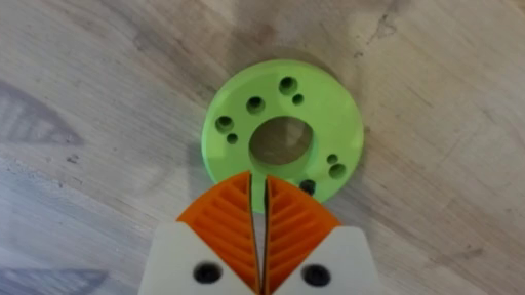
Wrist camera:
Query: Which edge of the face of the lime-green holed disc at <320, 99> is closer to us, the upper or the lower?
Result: the upper edge
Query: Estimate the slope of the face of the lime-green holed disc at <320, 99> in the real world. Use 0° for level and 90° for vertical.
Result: 2 deg
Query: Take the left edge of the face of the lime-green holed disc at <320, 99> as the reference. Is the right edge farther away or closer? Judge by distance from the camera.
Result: farther away
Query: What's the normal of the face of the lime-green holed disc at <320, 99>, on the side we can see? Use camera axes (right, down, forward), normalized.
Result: x=0.09, y=0.40, z=-0.91
